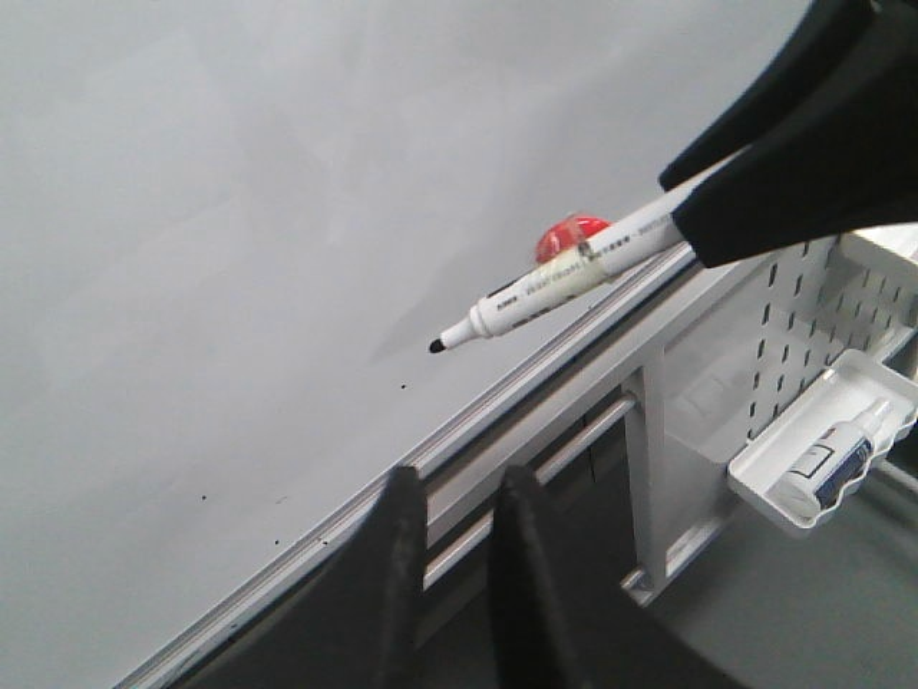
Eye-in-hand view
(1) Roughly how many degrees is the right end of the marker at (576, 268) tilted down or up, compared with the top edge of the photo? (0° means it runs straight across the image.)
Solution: Up by 31°.
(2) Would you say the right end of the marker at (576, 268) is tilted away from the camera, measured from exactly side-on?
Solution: No.
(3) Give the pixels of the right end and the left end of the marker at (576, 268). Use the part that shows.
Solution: (734, 171) and (432, 355)
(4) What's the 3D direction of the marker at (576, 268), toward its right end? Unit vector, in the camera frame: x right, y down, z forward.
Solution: (0.77, -0.47, -0.43)
